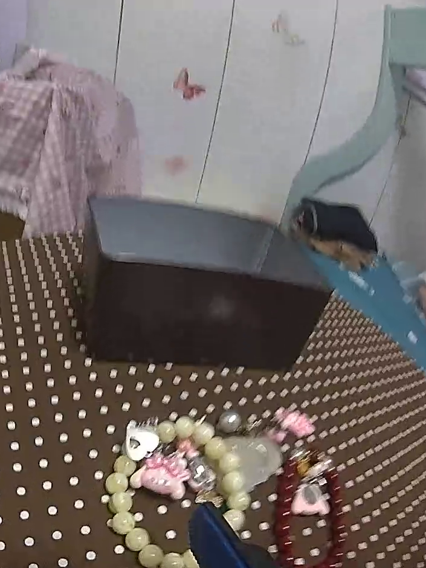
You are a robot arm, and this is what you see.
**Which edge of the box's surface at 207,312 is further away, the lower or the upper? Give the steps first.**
Normal (right, down, forward): (0.30, 0.55, -0.78)
Result: Lower

